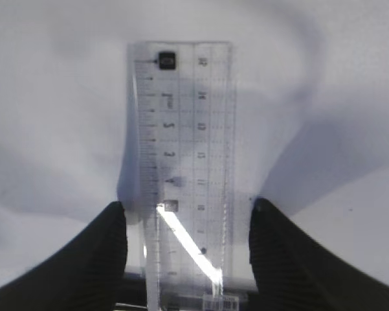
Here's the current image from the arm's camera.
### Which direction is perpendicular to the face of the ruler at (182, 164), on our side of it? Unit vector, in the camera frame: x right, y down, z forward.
[-0.05, 0.51, -0.86]

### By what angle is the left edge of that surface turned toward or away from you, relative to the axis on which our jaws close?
Away from me by 6 degrees.

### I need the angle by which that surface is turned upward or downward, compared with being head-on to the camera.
Downward by 32 degrees.

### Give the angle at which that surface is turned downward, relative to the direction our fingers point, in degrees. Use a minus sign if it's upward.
4

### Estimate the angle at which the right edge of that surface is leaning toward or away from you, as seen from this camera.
Toward me by 6 degrees.

